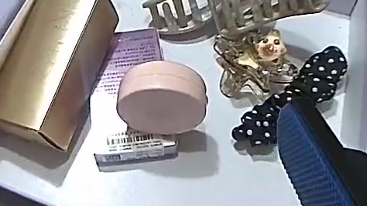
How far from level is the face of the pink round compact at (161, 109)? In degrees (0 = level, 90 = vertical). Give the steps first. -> Normal (right, down, forward): [-0.01, 0.81, -0.58]
Up: [0.07, -0.45, -0.89]
Result: 81°
